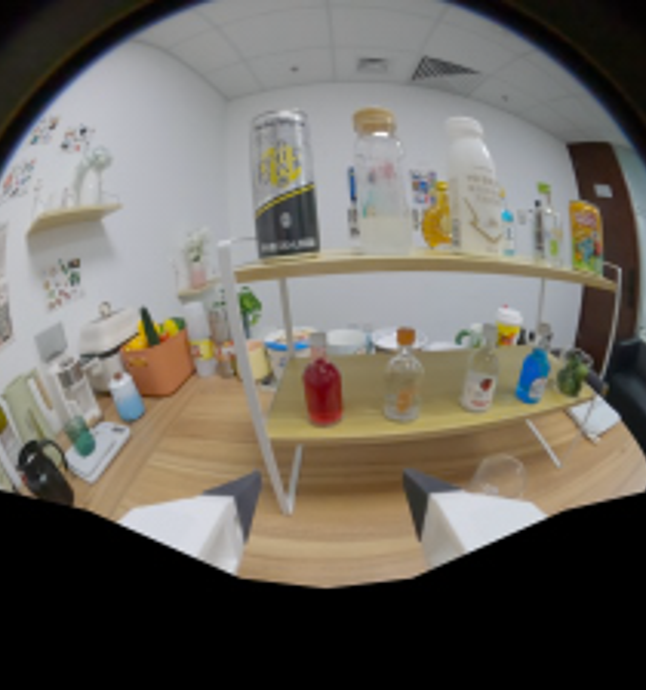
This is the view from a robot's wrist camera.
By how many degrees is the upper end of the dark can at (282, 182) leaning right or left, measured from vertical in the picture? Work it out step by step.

Ends: upper (279, 113); lower (288, 255)
Result: left by 4 deg

